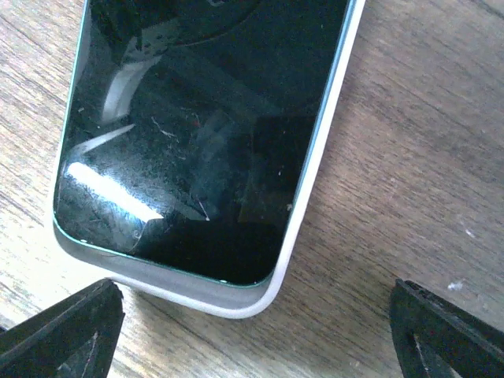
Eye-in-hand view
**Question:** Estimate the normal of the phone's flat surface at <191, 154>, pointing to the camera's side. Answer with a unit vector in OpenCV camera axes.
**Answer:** [-0.08, 0.03, -1.00]

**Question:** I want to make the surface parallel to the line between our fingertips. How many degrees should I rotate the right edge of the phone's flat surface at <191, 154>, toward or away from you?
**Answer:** Turn it 4° away from me.

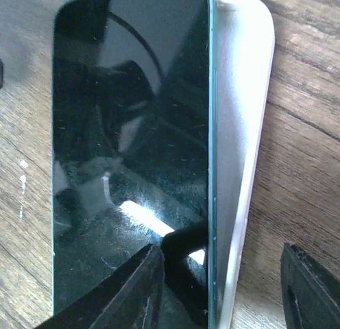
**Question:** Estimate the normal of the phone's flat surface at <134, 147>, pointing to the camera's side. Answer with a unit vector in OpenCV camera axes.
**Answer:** [-0.42, 0.02, -0.91]

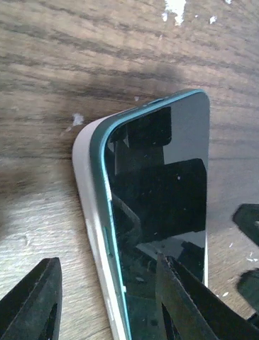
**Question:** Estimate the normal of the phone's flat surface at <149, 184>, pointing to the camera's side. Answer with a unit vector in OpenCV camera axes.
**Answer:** [0.70, 0.14, -0.70]

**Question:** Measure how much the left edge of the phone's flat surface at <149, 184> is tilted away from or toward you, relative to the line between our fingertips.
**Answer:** 40° toward.

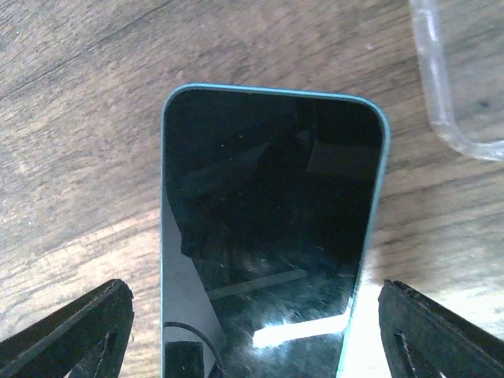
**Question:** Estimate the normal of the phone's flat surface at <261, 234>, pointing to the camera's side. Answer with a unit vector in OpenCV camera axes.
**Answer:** [-0.26, 0.25, -0.93]

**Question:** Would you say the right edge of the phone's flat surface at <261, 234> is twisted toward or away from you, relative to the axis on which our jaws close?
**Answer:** Toward.

